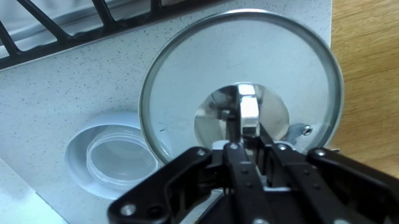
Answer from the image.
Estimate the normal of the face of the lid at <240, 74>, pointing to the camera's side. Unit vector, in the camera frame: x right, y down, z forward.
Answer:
(0.03, 0.35, -0.94)
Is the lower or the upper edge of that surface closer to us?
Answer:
upper
